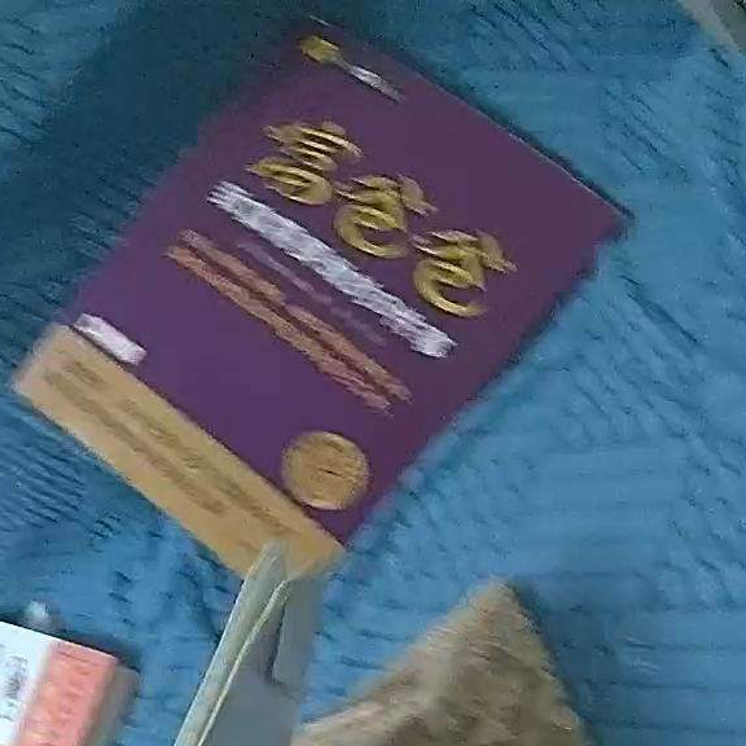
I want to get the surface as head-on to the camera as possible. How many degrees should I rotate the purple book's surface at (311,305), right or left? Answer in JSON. {"turn": "right", "degrees": 9}
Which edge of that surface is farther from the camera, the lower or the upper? upper
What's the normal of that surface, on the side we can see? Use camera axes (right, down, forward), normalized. x=-0.09, y=-0.16, z=-0.98
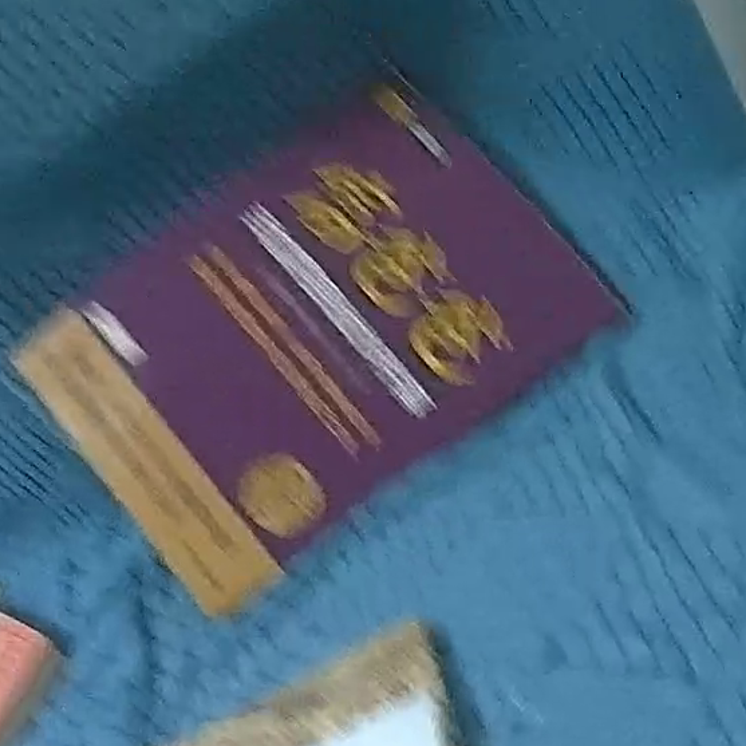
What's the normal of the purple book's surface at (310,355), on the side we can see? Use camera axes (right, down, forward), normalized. x=-0.08, y=-0.23, z=-0.97
